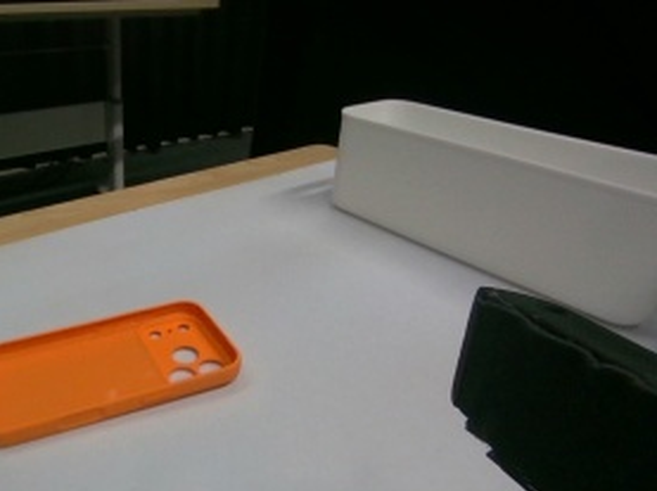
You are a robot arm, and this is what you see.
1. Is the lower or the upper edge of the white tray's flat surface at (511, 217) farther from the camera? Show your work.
Normal (right, down, forward): (-0.63, 0.30, -0.71)
Result: The lower edge.
